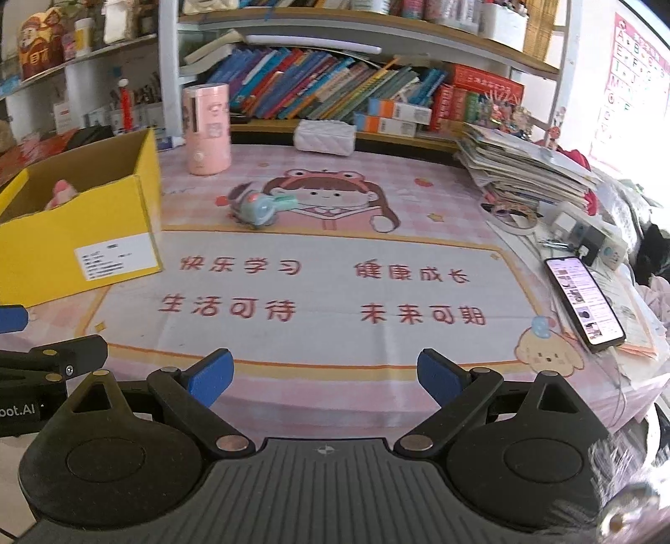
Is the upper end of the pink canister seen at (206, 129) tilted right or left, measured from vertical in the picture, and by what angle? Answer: left by 3°
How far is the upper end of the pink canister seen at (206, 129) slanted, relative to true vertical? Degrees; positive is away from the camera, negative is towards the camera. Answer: 0
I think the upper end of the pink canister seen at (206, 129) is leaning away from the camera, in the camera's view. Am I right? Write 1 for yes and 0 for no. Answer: 0
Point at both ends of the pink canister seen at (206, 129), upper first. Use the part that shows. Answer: (204, 84) and (209, 174)
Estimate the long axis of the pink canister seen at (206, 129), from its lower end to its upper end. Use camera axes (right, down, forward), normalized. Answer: [0.11, -0.76, -0.64]
